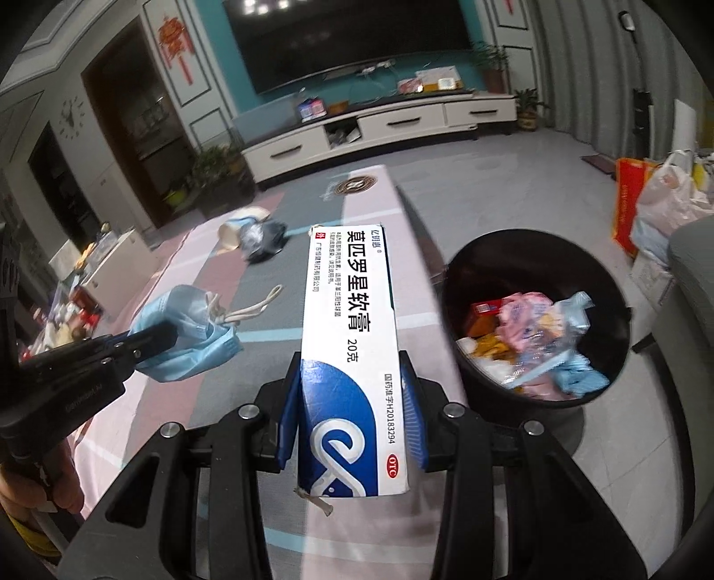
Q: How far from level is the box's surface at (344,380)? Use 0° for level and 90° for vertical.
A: 18°.
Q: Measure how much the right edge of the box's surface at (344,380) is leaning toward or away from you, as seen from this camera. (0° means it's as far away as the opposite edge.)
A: Toward by 3°.
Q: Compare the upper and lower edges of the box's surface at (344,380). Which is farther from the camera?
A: Upper.
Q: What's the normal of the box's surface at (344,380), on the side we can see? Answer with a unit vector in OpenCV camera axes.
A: [-0.01, -0.55, -0.83]
